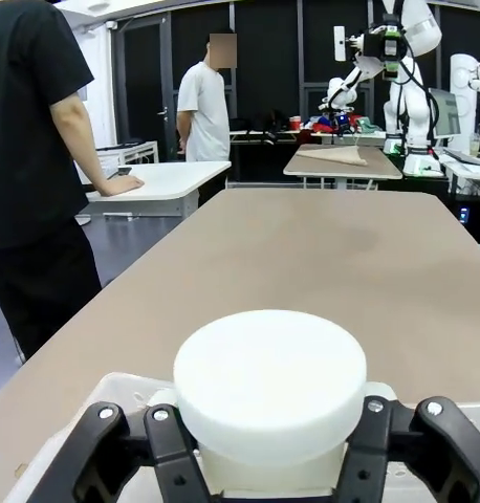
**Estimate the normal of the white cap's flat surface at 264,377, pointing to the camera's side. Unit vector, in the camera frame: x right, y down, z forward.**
[-0.08, -0.93, -0.36]

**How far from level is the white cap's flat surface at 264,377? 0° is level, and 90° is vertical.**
2 degrees

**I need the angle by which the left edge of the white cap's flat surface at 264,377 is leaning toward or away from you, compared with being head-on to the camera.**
Away from me by 5 degrees

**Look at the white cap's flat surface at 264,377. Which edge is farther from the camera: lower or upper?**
The upper edge

